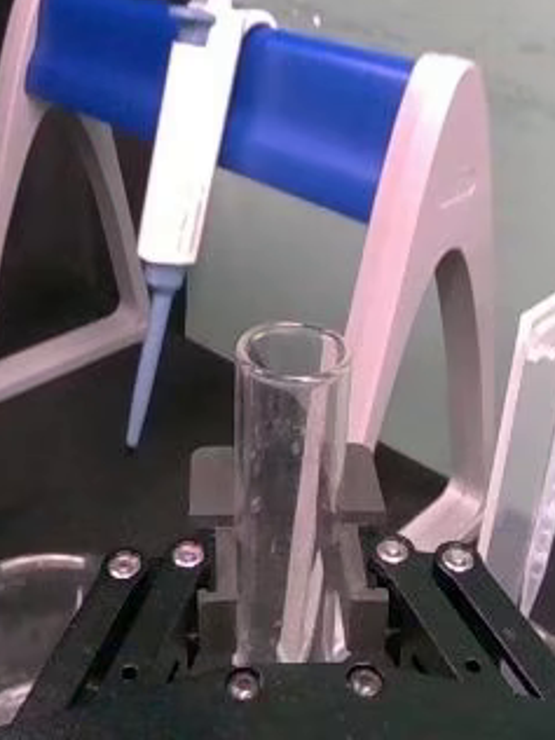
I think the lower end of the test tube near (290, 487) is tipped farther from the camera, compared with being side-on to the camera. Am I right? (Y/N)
Y
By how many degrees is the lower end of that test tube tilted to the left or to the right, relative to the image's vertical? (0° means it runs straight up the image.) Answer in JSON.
{"direction": "left", "degrees": 4}
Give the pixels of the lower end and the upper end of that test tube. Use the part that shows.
(277, 668) and (302, 324)
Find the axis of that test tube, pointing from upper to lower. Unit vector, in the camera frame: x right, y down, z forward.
[-0.07, 0.93, 0.36]
